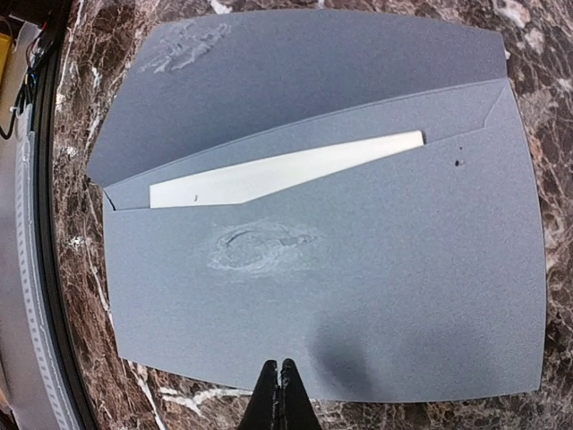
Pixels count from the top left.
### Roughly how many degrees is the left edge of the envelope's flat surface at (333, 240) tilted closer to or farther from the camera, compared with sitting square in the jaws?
farther by 26°

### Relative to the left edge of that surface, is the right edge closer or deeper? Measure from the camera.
closer

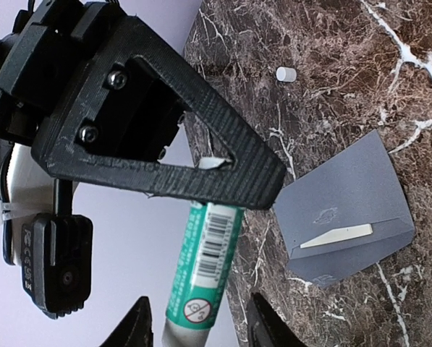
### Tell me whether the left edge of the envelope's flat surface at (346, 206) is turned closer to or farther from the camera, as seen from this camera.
farther

